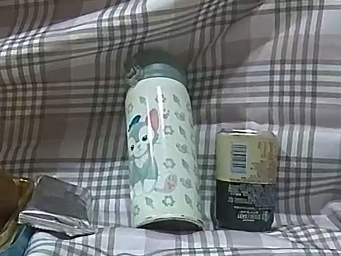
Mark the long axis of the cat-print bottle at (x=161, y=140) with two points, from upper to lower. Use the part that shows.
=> (x=153, y=51) and (x=167, y=230)
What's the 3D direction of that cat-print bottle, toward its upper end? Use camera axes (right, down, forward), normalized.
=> [-0.07, -0.85, 0.53]
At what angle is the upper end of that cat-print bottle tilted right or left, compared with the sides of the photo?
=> 5 deg left
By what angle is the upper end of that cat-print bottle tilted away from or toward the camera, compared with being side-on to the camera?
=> 32 deg away
